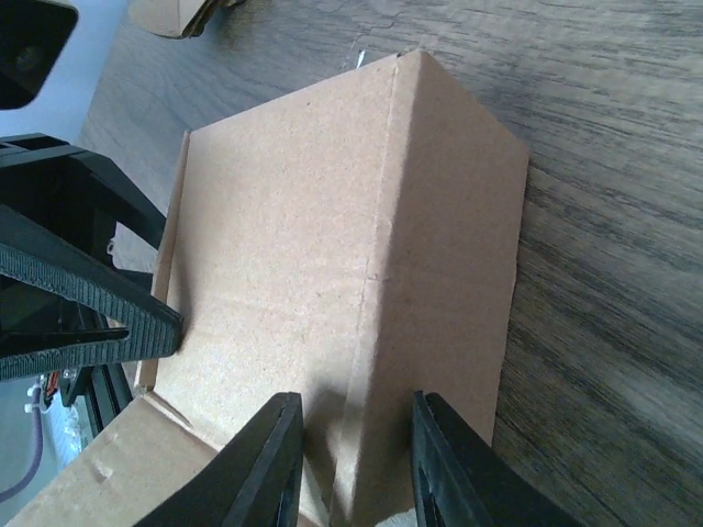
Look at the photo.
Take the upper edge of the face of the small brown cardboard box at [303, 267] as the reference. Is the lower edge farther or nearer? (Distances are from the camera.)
nearer
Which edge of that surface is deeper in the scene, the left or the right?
left
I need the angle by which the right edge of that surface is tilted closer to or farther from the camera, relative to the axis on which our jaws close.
45 degrees closer
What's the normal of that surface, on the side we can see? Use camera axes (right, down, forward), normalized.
x=-0.71, y=-0.17, z=-0.69
